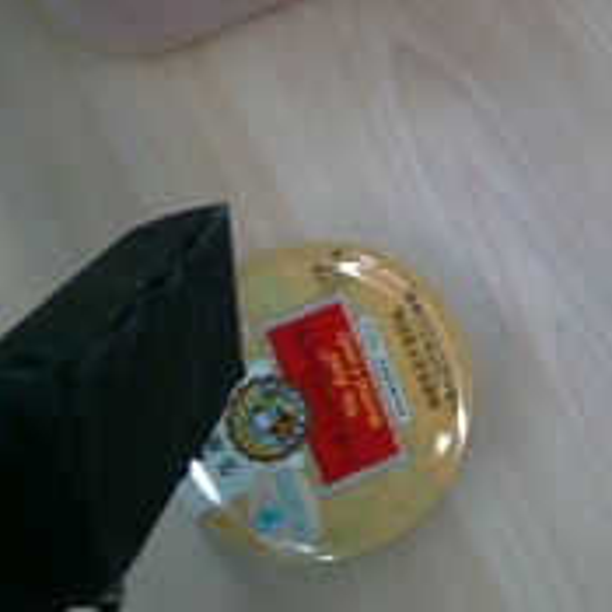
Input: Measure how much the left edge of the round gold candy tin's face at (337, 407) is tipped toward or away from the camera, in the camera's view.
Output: 5 deg away from the camera.
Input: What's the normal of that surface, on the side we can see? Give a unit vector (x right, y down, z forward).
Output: (-0.13, -0.09, -0.99)
